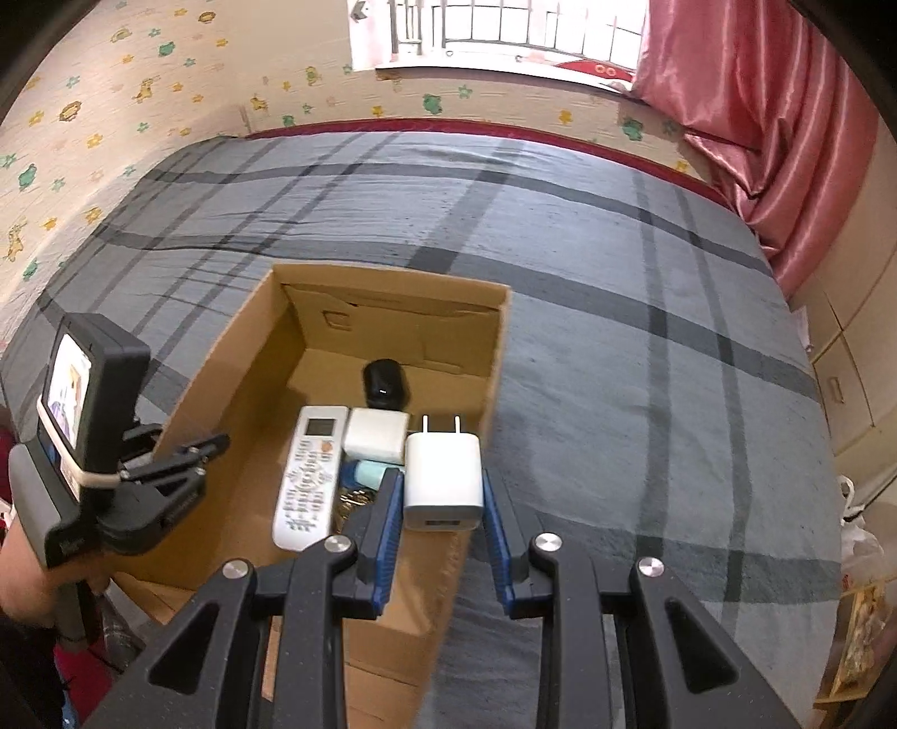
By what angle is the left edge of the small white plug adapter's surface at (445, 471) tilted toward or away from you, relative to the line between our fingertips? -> 2° toward
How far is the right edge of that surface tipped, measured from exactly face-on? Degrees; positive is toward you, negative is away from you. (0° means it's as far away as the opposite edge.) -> -3
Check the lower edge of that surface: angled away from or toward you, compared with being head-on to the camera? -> toward
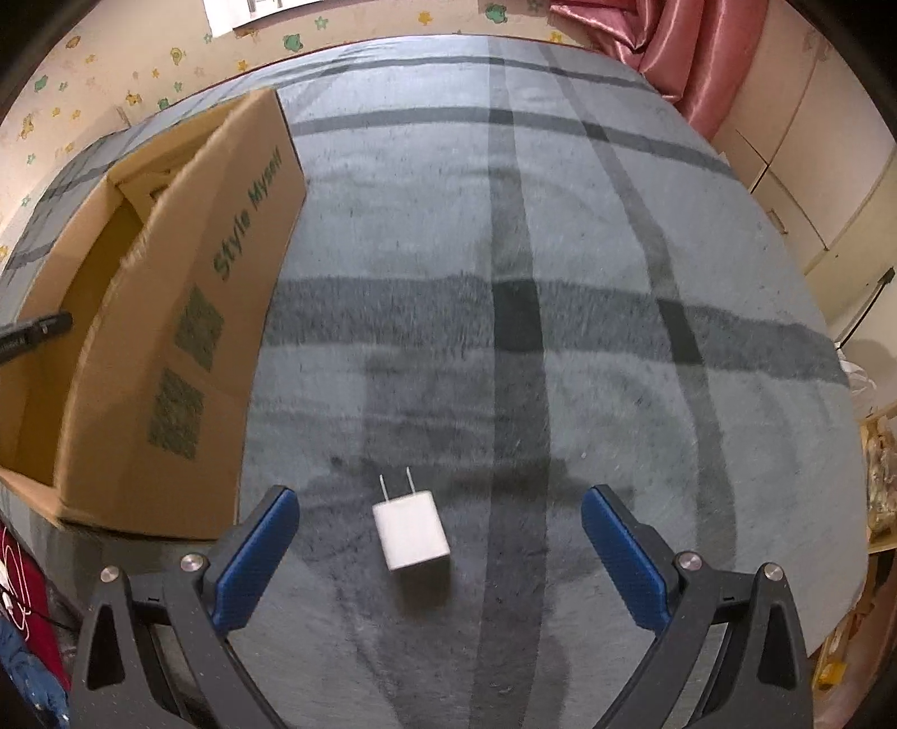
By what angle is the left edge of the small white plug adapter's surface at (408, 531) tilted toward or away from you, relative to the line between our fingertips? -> 2° toward
